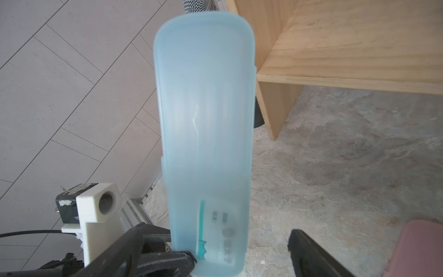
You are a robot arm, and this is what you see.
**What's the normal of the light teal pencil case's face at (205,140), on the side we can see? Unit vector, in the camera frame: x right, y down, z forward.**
(-0.06, 0.23, -0.97)

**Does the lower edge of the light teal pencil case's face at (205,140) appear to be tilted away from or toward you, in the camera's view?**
Away from me

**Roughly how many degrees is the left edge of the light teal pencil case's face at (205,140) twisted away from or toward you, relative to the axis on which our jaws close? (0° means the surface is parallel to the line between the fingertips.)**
5 degrees away from me

